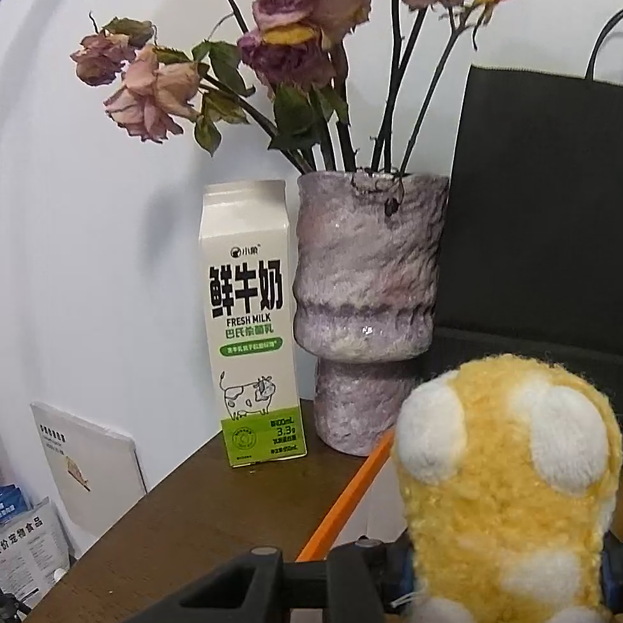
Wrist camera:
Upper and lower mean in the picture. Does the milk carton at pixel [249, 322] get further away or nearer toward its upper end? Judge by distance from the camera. Nearer
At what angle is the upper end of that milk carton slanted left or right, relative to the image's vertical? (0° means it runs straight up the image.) 5° left
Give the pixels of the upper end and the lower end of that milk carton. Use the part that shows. [244, 181] and [268, 462]
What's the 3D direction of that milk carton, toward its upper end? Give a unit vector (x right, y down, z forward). [-0.06, -0.97, -0.22]
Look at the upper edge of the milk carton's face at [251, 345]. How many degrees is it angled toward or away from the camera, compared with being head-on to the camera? 17° toward
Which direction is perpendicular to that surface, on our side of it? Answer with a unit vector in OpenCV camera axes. [0.12, 0.24, -0.96]
